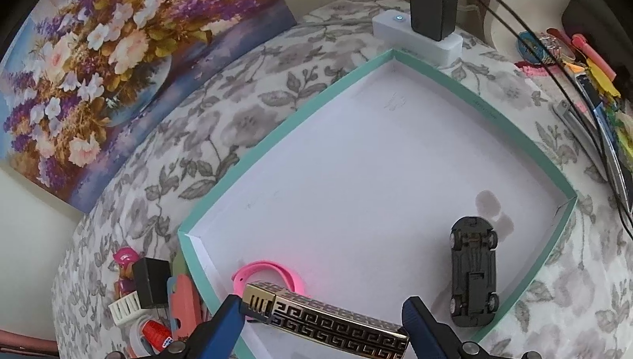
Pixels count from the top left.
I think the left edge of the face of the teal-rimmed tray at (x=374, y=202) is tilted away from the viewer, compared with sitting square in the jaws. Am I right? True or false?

true

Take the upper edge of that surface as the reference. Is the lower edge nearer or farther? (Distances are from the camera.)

nearer

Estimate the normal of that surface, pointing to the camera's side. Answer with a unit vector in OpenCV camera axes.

(-0.28, -0.42, -0.86)

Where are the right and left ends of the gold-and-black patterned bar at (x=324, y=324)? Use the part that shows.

(x=406, y=350) and (x=243, y=292)

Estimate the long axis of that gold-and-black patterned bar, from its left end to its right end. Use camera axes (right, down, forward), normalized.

(0.93, 0.27, -0.23)

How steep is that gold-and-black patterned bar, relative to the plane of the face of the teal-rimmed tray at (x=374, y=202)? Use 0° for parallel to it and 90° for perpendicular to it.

10°

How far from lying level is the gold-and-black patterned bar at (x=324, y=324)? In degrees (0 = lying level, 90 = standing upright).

11°

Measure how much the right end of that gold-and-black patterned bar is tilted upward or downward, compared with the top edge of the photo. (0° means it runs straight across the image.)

downward by 20°

